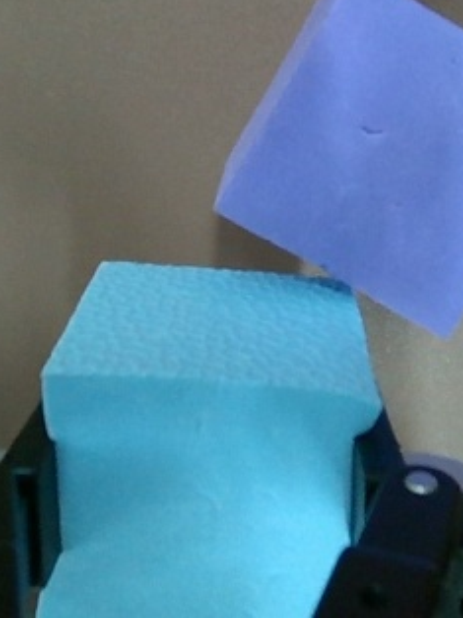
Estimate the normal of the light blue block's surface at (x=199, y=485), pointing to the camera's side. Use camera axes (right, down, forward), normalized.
(-0.01, 0.38, -0.92)
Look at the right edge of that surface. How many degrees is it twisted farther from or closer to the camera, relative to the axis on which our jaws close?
Farther by 1 degree
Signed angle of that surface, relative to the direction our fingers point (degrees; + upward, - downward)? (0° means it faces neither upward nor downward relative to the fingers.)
-6
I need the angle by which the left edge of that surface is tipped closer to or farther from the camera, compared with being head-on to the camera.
Farther by 3 degrees
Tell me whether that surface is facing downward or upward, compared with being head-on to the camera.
Down
